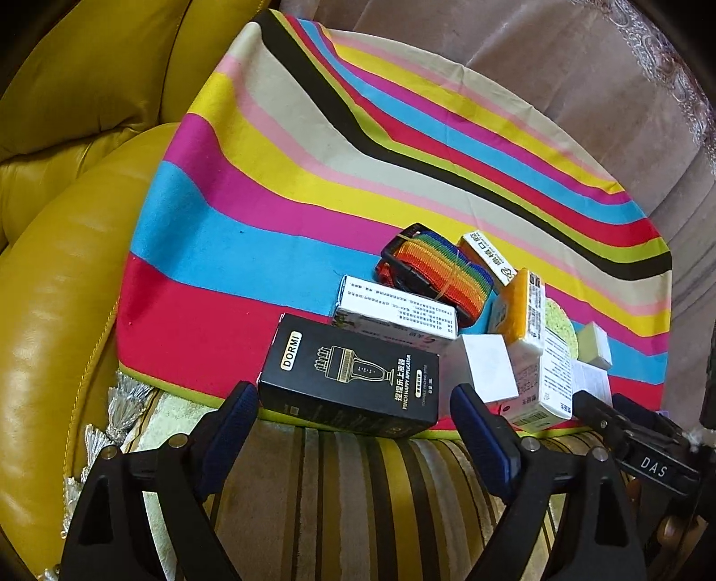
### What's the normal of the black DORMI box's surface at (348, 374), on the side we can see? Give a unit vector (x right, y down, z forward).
[0.25, -0.61, -0.75]

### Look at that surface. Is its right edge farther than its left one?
yes

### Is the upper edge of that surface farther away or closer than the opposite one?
farther away

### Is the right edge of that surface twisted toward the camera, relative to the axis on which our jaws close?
no

